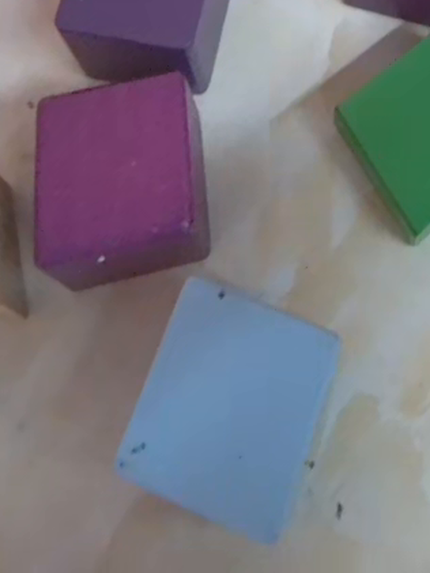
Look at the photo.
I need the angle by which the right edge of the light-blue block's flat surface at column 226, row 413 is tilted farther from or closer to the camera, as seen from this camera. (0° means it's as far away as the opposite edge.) 7 degrees closer
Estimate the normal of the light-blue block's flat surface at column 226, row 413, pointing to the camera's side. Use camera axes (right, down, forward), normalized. [-0.13, -0.11, -0.99]
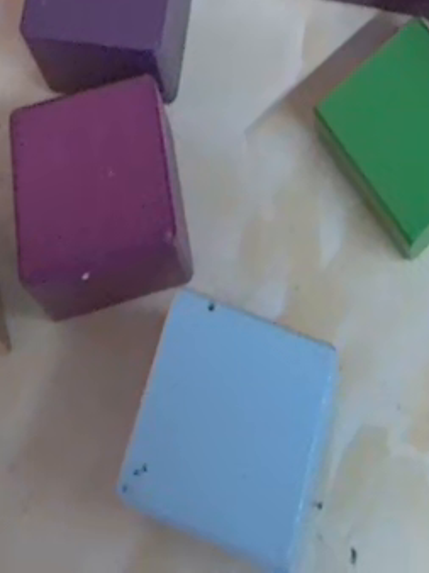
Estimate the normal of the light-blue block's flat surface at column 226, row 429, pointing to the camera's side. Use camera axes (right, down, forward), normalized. [-0.13, -0.18, -0.97]
